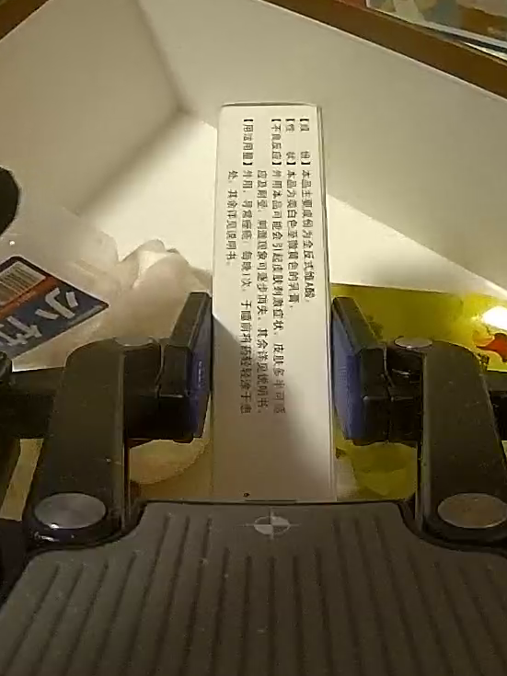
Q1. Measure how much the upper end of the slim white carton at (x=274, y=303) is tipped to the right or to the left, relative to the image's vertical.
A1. 0 degrees.

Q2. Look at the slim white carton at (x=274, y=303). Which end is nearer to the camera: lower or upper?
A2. The lower end.

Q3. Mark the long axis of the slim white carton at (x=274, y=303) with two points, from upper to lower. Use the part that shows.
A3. (x=274, y=103) and (x=274, y=502)

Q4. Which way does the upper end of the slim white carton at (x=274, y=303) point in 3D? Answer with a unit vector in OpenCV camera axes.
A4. x=0.01, y=-0.98, z=0.22

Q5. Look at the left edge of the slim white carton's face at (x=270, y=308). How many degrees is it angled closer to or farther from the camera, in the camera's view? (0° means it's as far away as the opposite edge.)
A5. 2 degrees farther from the camera.

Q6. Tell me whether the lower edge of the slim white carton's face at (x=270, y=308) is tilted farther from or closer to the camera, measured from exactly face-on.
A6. Closer to the camera.

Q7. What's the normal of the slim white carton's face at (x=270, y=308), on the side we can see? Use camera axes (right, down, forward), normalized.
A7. x=-0.05, y=-0.22, z=-0.97

